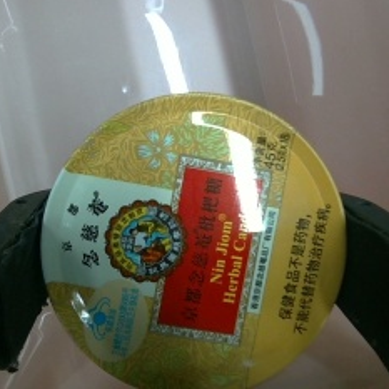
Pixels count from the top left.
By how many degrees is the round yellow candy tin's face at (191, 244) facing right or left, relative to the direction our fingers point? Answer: 1° left
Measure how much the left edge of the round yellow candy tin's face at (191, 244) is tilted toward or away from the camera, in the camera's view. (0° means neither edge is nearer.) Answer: 5° toward
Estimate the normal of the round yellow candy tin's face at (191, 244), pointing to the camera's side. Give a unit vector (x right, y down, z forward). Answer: [0.10, 0.07, -0.99]
